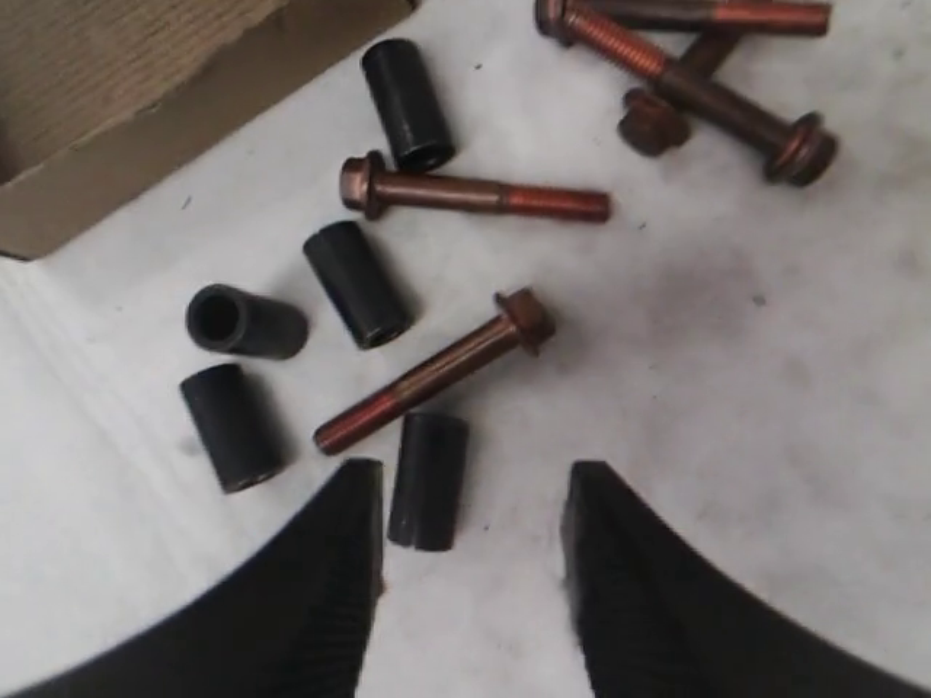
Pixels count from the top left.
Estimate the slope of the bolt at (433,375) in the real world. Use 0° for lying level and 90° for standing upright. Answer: 6 deg
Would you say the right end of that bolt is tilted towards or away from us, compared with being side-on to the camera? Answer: Towards
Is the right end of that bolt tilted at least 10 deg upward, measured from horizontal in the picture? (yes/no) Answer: Yes
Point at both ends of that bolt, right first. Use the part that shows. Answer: (545,305) and (318,448)
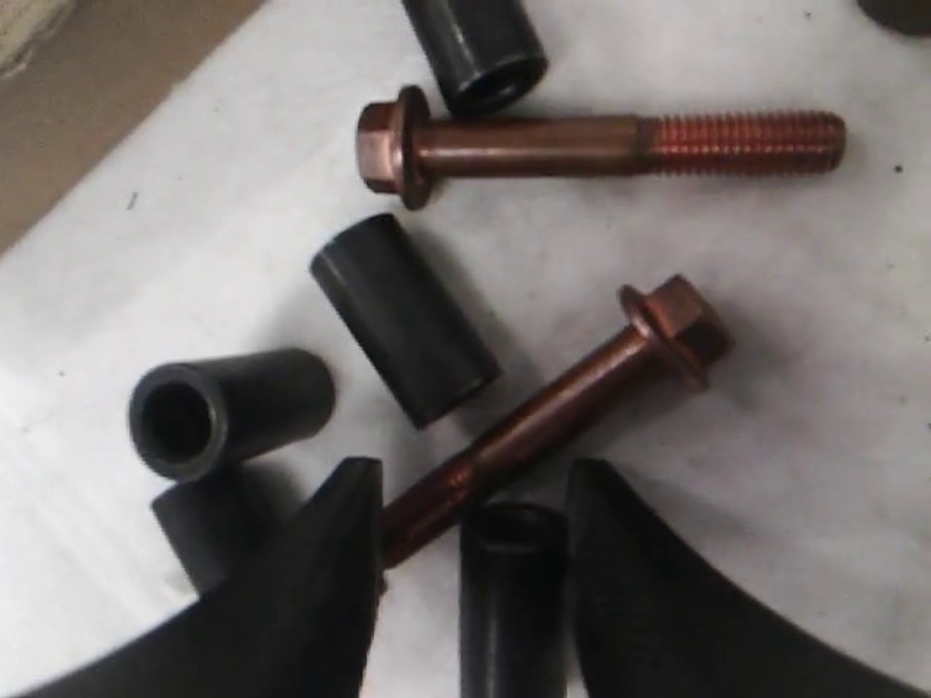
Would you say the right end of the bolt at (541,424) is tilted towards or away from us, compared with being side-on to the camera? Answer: Towards
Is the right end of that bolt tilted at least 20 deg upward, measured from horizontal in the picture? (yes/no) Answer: Yes
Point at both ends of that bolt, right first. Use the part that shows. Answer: (708,302) and (373,548)
